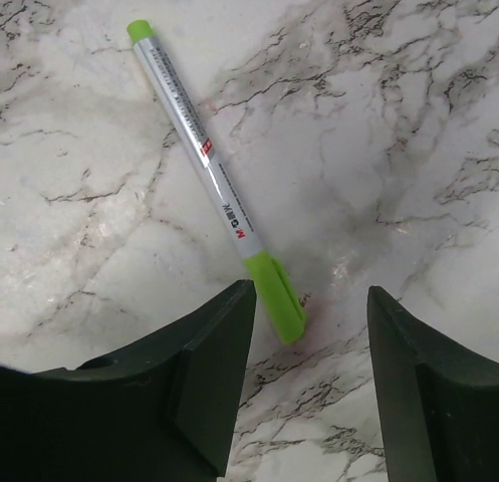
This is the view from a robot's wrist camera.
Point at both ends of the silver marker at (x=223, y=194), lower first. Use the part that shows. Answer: (x=300, y=337) and (x=131, y=22)
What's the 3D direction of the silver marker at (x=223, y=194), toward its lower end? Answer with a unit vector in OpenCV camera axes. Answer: [0.47, 0.88, 0.05]
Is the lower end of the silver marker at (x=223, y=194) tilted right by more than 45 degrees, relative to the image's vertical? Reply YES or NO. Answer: NO
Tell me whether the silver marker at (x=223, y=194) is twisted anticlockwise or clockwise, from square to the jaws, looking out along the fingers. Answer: Anticlockwise.
